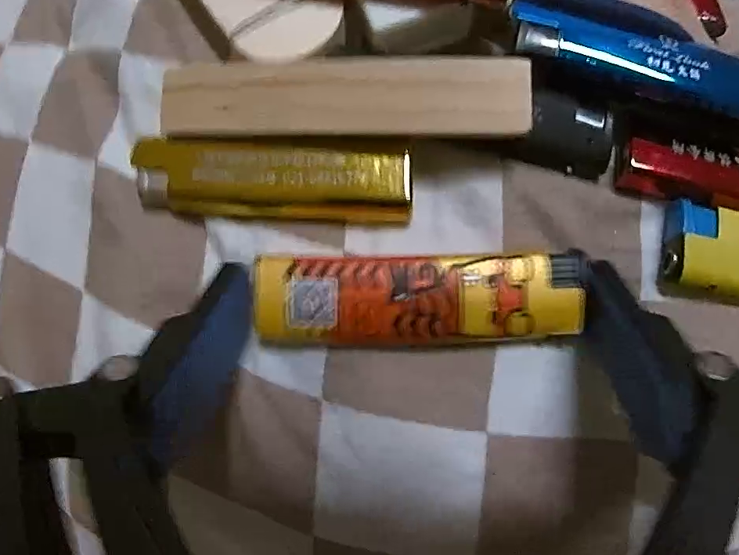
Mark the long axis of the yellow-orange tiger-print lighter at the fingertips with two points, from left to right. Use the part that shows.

x=251, y=301 and x=589, y=291

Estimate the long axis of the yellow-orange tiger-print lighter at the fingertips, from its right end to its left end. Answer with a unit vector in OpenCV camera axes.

(-0.99, 0.01, 0.13)

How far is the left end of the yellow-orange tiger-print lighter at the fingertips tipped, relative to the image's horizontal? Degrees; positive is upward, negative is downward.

-2

